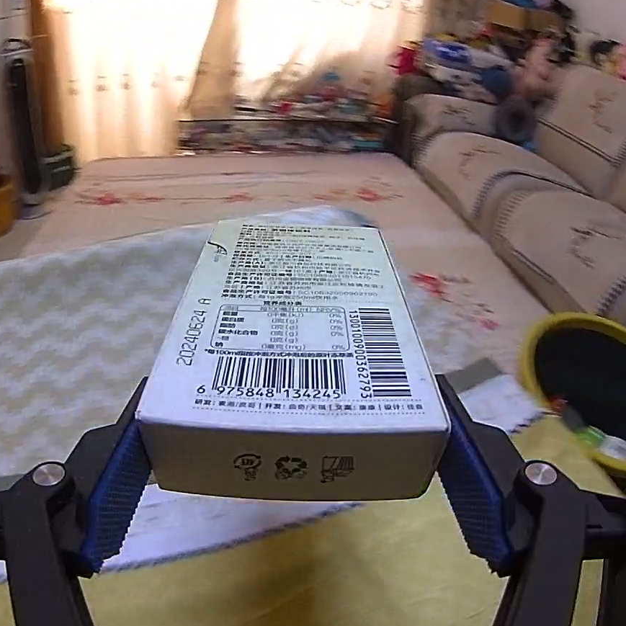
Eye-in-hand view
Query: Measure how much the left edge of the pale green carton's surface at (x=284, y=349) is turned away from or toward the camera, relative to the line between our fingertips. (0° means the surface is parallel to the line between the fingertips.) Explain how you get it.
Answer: Normal (right, down, forward): x=0.05, y=-0.81, z=-0.58
Line between the fingertips: x=1.00, y=0.00, z=0.07
Result: 0 degrees
